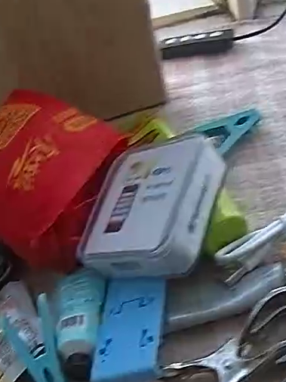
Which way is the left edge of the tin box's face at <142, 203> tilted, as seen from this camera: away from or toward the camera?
Away from the camera

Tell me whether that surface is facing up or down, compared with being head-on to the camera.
Up

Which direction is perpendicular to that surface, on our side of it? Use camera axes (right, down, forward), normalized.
(-0.64, -0.55, -0.54)

